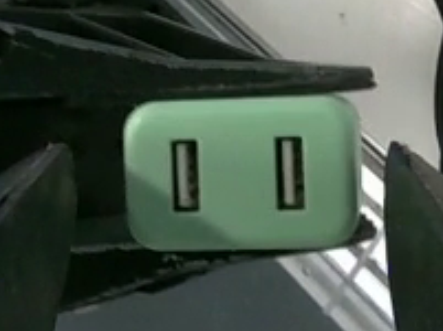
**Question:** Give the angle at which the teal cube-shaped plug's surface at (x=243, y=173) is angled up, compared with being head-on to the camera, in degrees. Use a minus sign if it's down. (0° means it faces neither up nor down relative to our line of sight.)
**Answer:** -8

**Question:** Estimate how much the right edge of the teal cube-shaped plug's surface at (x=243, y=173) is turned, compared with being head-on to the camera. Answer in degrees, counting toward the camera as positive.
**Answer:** 14

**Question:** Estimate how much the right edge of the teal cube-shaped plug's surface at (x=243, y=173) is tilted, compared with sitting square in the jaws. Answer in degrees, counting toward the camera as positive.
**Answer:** 12

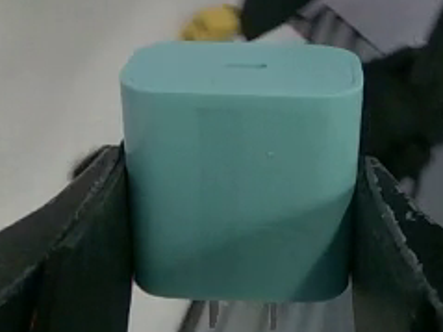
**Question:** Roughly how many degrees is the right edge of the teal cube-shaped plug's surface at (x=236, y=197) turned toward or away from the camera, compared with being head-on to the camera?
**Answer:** Toward the camera by 4 deg

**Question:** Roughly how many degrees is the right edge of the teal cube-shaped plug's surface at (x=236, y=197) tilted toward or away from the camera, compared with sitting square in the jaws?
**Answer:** 0 deg

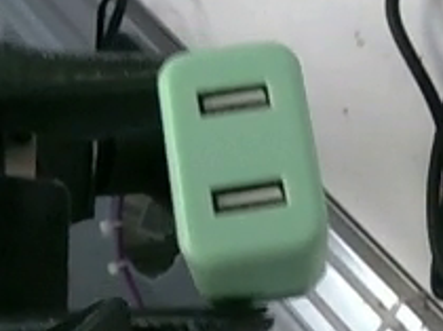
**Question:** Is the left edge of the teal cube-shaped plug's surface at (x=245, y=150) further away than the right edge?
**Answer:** Yep

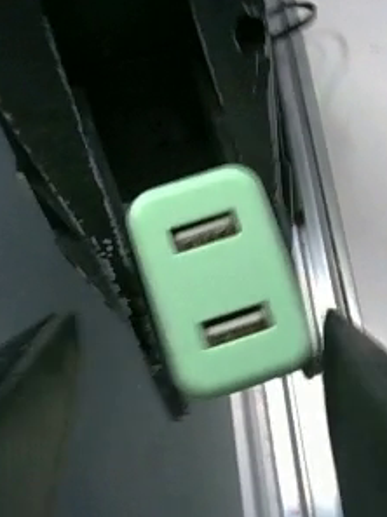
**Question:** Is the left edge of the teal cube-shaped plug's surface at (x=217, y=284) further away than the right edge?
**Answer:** Yep

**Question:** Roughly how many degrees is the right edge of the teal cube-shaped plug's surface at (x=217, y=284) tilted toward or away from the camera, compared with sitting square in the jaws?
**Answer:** Toward the camera by 8 deg

